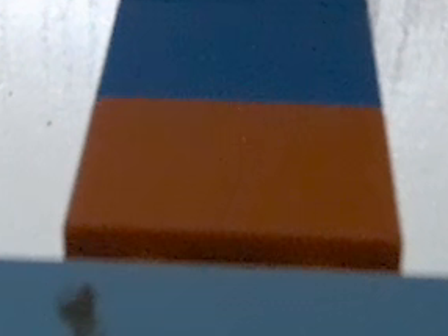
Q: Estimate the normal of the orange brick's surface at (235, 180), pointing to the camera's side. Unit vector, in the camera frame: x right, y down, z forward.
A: x=0.02, y=-0.78, z=-0.62
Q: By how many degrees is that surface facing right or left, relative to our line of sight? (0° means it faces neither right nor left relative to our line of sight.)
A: right by 2°
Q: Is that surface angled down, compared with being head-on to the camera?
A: no
